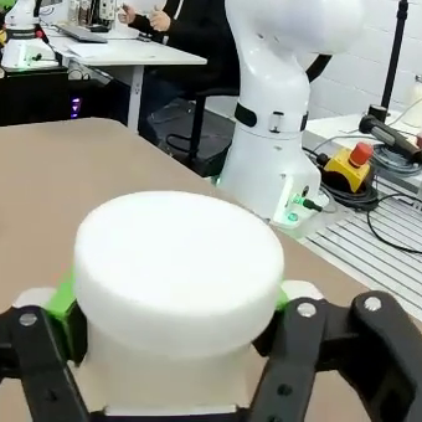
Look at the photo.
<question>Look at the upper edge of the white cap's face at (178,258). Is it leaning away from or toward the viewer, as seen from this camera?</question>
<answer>Away from the viewer.</answer>
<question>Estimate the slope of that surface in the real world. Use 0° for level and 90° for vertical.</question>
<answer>5°.</answer>
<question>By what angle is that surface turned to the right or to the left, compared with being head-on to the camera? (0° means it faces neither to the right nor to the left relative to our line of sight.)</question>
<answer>To the right by 4°.</answer>
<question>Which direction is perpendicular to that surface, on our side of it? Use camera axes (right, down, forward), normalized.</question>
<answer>[0.08, -0.85, -0.52]</answer>
